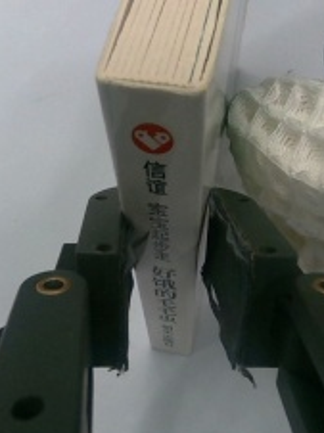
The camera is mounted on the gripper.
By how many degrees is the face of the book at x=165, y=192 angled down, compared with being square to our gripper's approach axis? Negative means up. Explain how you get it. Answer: Normal (right, down, forward): (-0.13, 0.75, -0.65)
Fingers: (-0.05, -0.27, 0.96)
Result: 34
